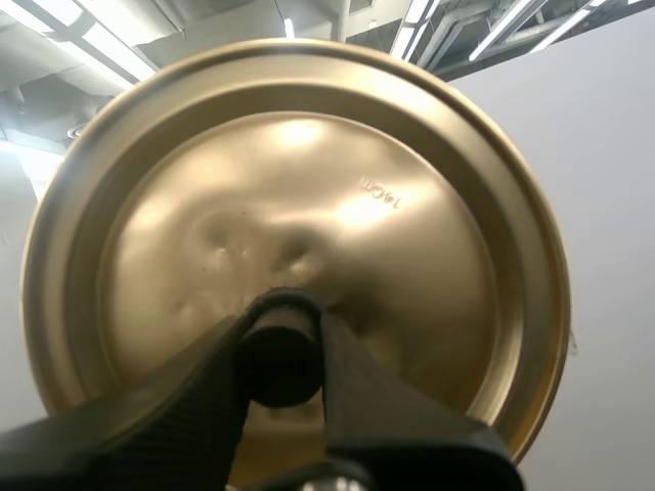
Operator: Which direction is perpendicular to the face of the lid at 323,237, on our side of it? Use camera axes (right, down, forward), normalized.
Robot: x=-0.04, y=0.12, z=-0.99
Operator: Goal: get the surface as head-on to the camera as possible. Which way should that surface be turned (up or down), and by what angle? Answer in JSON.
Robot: {"turn": "up", "degrees": 6}
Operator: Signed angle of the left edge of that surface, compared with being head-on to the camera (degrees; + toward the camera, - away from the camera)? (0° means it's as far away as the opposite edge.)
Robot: -3
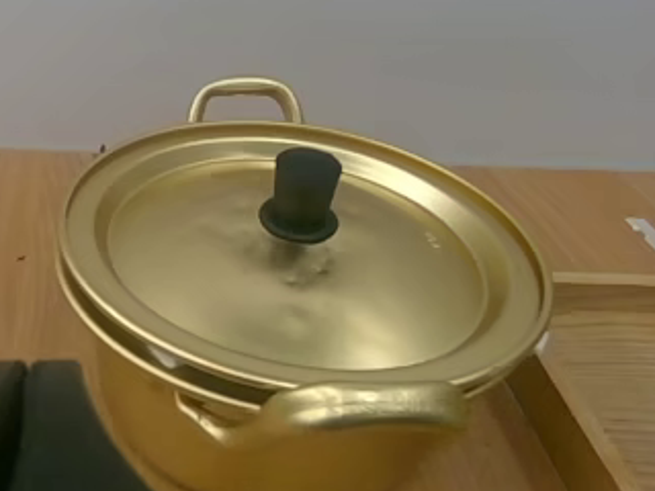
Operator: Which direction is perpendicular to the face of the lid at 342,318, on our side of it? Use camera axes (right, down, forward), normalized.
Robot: x=0.17, y=-0.84, z=-0.52
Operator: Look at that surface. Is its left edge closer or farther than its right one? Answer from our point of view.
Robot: Closer
